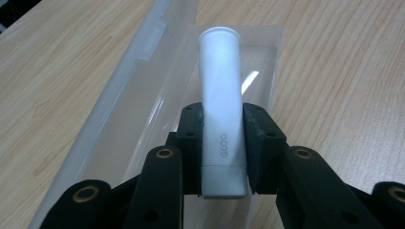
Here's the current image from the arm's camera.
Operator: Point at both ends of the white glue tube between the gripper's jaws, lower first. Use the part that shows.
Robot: (x=226, y=198) and (x=217, y=27)
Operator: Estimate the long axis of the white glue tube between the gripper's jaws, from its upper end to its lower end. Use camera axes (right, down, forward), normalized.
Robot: [0.02, 0.94, -0.33]
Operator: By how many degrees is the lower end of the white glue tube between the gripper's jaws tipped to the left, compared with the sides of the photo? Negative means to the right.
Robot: -3
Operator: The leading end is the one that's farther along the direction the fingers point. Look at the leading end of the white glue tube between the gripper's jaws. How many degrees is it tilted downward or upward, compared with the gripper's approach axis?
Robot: up by 53°
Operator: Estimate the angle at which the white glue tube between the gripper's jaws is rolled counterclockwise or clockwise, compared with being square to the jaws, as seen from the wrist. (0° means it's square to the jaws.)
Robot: CCW by 1°
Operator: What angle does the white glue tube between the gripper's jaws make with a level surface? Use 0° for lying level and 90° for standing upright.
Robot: 8°
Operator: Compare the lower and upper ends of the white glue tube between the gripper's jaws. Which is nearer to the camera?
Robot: lower
